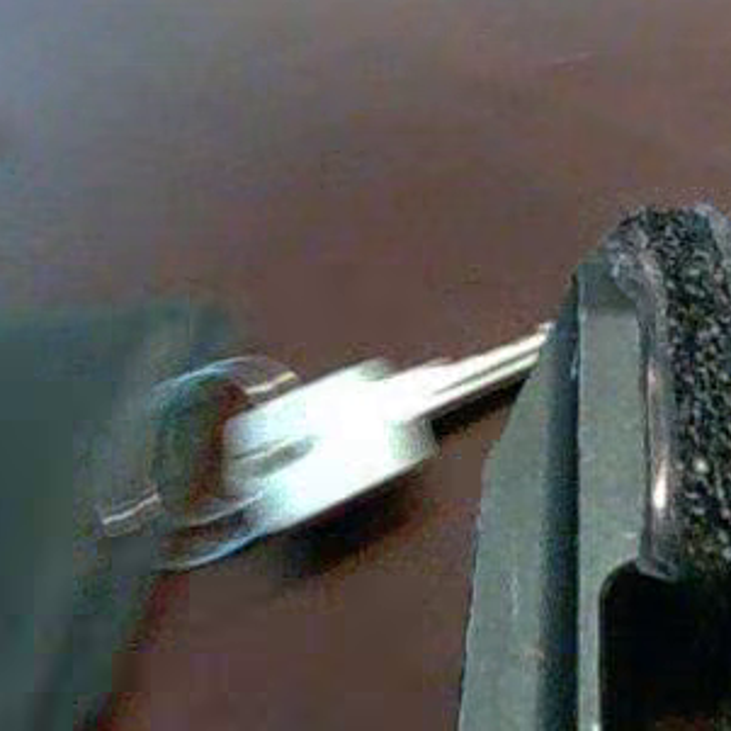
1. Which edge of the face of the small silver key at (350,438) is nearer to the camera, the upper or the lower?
Lower.
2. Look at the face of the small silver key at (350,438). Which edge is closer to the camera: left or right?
Right.
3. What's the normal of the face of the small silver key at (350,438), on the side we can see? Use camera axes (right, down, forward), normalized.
(-0.24, -0.68, -0.69)
